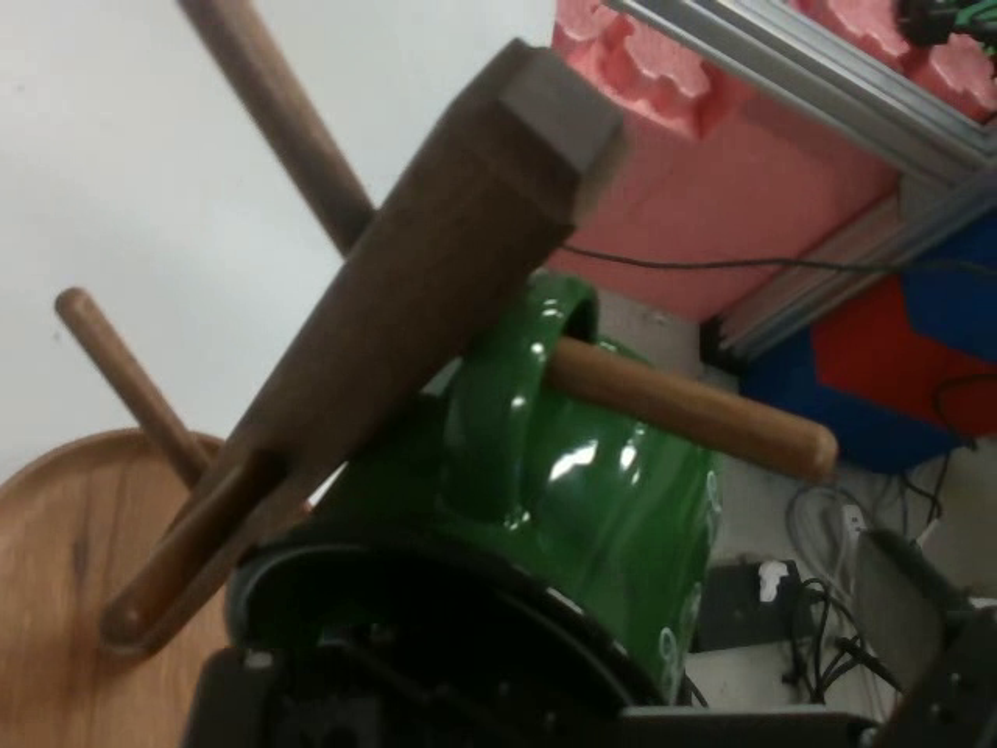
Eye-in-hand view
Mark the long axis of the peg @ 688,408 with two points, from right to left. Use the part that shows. 836,463 and 552,357
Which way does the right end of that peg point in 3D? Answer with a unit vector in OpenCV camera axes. (0.83, 0.33, -0.44)
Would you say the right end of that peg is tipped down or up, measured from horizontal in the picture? Down
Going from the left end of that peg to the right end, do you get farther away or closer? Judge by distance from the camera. Closer
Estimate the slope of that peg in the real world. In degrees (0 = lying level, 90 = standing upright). 35°
